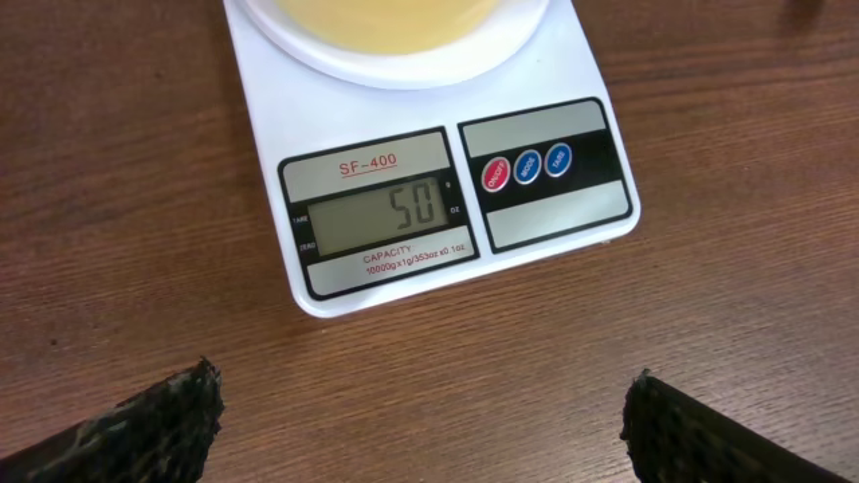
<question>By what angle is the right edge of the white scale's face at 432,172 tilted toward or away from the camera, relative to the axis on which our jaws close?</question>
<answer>away from the camera by 9°</answer>
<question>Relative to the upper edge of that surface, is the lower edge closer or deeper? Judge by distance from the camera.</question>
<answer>closer</answer>
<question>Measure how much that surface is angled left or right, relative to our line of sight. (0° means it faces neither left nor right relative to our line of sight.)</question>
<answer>right by 10°</answer>
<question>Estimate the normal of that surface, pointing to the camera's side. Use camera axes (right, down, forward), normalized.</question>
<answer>[0.17, -0.12, -0.98]</answer>
